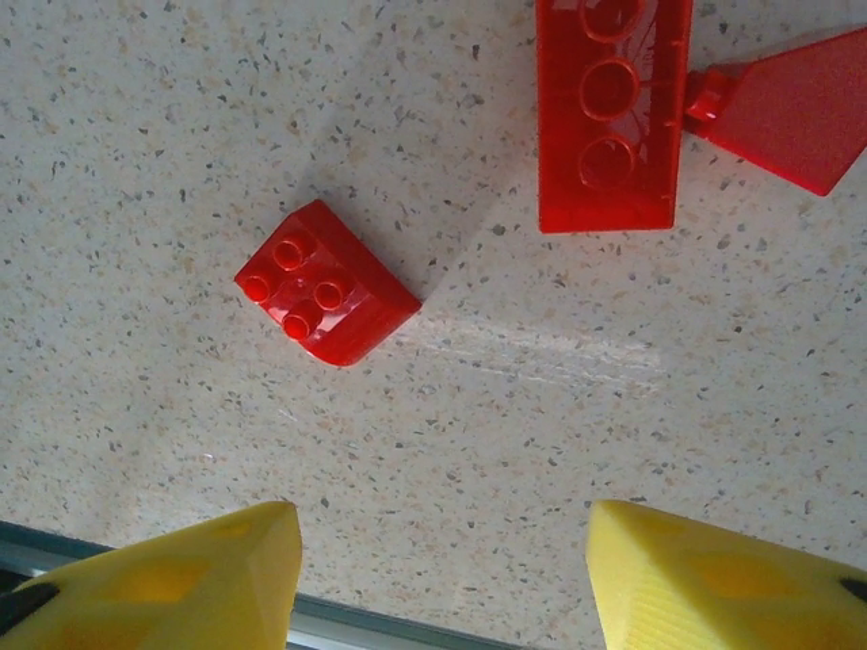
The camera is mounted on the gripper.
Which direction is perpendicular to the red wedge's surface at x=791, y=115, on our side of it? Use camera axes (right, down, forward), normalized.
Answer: (-0.21, 0.42, -0.88)
